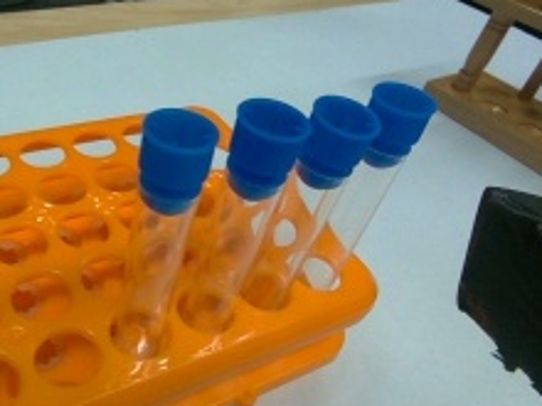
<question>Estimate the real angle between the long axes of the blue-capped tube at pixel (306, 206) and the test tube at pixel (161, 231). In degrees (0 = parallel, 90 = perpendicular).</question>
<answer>2°</answer>
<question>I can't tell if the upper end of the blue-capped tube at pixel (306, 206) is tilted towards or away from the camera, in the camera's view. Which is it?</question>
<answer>towards</answer>
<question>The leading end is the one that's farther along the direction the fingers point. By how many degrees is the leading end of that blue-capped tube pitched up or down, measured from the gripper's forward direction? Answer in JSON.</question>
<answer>{"direction": "down", "degrees": 63}</answer>
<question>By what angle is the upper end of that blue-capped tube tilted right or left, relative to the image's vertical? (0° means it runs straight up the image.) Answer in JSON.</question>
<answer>{"direction": "right", "degrees": 25}</answer>
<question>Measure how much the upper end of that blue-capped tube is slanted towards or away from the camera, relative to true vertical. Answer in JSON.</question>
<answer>{"direction": "towards", "degrees": 4}</answer>
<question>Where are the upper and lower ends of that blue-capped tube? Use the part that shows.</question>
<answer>(355, 101) and (258, 308)</answer>
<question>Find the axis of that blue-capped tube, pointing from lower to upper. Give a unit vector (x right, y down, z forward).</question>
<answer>x=0.27, y=-0.69, z=-0.67</answer>
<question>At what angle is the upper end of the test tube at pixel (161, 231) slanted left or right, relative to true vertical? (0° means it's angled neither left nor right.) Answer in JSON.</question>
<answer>{"direction": "none", "degrees": 0}</answer>
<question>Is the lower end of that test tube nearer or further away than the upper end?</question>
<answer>further away</answer>
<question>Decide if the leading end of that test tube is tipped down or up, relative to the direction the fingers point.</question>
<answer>down</answer>
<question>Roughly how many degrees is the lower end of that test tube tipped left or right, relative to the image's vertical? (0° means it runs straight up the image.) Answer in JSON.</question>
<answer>{"direction": "left", "degrees": 12}</answer>
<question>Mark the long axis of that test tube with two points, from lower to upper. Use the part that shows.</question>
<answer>(134, 357) and (188, 110)</answer>
